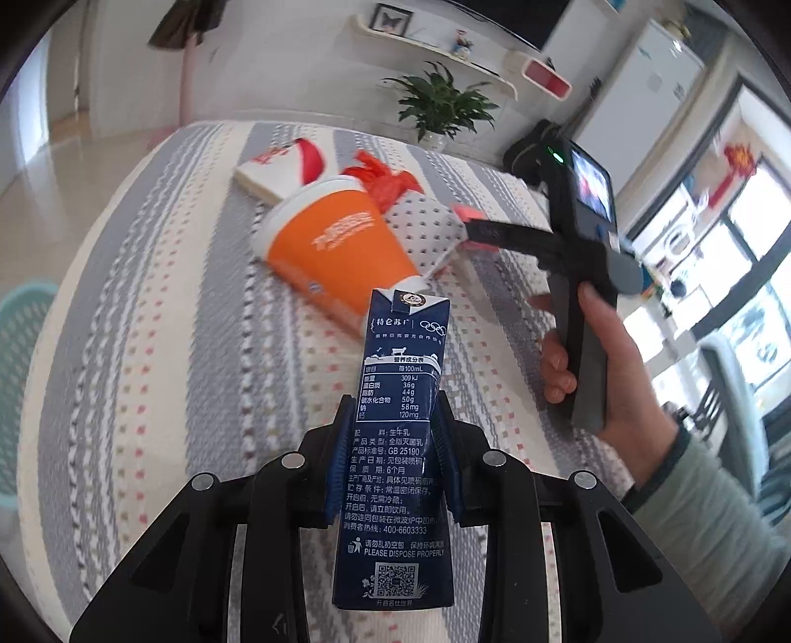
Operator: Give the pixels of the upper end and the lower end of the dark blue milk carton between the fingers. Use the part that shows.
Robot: (x=406, y=286) and (x=387, y=614)
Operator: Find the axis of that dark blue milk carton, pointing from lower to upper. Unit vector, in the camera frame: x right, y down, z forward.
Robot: x=0.06, y=-0.78, z=0.62
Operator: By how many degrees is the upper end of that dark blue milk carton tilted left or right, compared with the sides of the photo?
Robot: right by 3 degrees
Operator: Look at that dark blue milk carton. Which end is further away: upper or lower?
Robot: the upper end
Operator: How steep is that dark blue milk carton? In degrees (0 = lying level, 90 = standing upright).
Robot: 1 degree
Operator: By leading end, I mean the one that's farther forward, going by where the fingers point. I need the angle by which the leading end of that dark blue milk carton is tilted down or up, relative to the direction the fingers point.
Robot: up by 37 degrees
